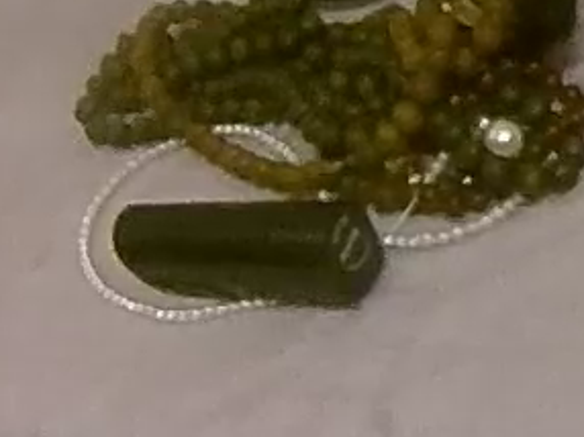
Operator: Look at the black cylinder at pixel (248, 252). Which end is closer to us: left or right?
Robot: The right end
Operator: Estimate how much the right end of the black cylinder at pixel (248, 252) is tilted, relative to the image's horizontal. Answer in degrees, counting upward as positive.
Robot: -3
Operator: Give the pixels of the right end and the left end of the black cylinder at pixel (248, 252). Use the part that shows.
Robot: (385, 259) and (112, 244)
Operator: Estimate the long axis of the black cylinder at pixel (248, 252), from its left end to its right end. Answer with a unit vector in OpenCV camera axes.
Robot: [0.77, 0.02, -0.63]
